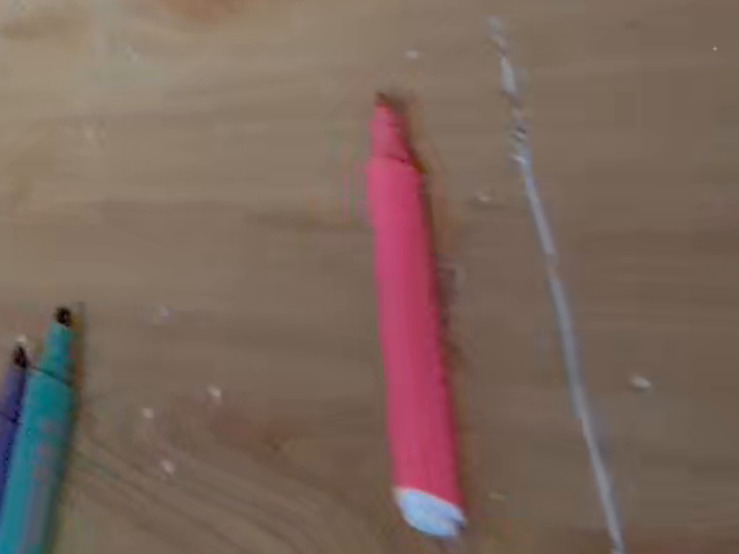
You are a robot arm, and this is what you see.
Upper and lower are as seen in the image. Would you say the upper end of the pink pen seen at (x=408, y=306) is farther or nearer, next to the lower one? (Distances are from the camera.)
Farther
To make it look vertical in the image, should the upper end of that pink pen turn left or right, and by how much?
Turn it right by 6°
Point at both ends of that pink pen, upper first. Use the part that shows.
(x=386, y=102) and (x=433, y=536)
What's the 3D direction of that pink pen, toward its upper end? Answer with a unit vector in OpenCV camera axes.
[0.04, -0.88, 0.47]
